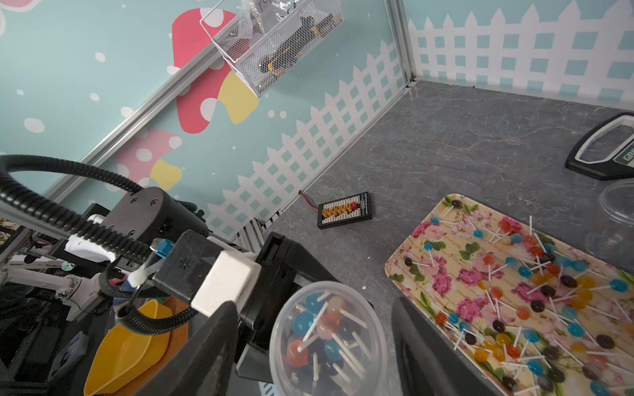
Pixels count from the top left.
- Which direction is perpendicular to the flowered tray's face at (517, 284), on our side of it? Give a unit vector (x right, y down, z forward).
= (-0.48, -0.57, -0.67)
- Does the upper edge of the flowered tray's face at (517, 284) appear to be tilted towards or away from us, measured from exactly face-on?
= Away.
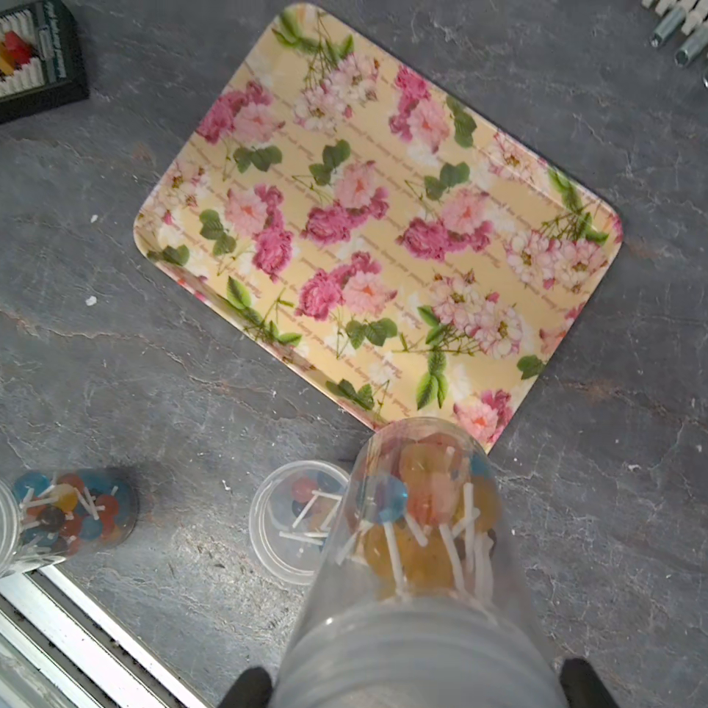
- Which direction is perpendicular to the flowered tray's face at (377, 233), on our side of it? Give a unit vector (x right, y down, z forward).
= (-0.14, -0.22, -0.97)
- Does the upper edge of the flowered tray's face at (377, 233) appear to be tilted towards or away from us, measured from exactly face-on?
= Away.
